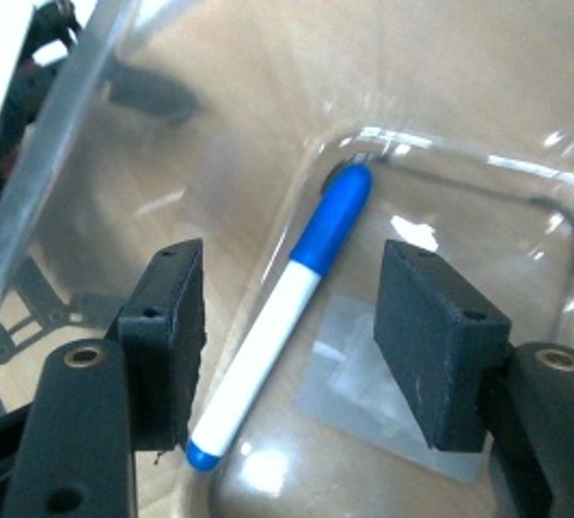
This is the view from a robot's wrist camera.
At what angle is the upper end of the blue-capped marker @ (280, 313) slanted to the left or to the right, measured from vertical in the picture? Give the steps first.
Ends: upper (362, 165); lower (194, 467)
Result: To the right by 29°
